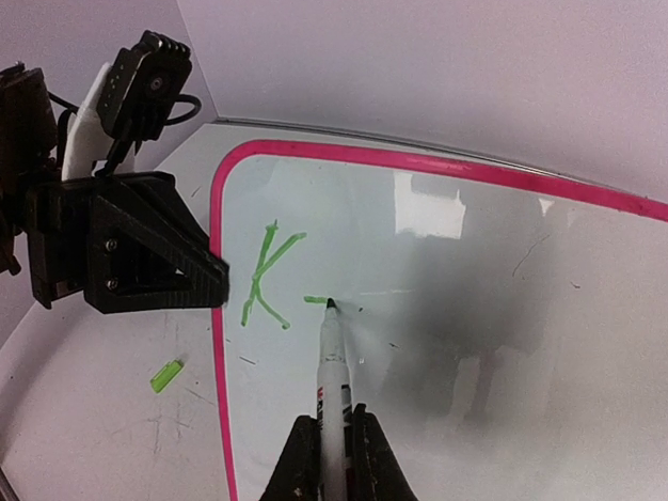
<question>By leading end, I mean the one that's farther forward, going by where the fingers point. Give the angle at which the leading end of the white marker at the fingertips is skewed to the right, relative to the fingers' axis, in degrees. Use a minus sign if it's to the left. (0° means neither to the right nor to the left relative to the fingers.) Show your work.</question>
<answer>Ends: upper (333, 301); lower (335, 500)
Axis, lower to upper (right, down, forward): x=-0.01, y=-0.36, z=0.93
Fingers: x=0.00, y=-0.46, z=0.89
Result: 0</answer>
